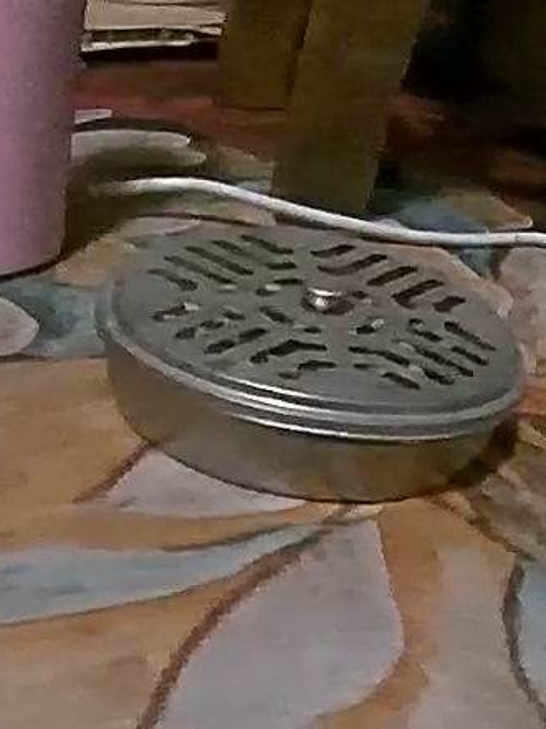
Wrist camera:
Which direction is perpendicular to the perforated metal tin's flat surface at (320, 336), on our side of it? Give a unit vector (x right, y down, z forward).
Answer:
x=0.15, y=-0.84, z=-0.52
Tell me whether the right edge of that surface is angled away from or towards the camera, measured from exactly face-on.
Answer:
away
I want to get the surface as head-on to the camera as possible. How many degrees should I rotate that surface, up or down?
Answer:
turn it down by 60°
